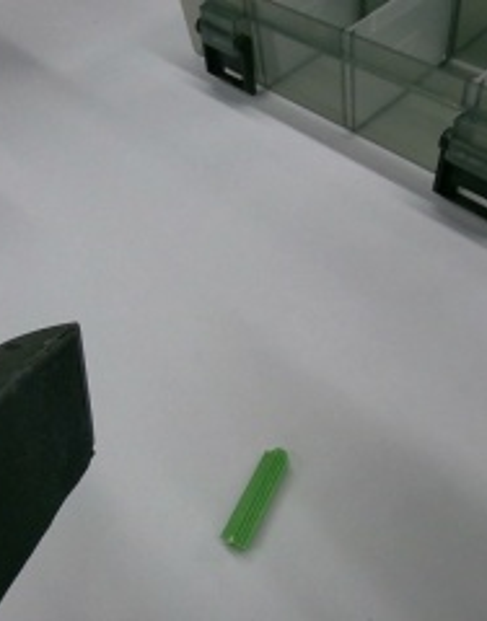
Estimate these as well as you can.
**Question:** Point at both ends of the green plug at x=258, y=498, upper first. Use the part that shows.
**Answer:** x=283, y=448 and x=230, y=550

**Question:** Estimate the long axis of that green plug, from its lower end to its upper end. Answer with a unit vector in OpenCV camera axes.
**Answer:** (0.48, -0.76, 0.43)

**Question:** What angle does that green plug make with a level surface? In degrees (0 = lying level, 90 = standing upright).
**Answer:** 0 deg

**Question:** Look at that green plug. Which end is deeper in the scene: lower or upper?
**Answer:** The upper end

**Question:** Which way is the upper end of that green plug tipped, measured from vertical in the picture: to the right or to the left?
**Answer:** To the right

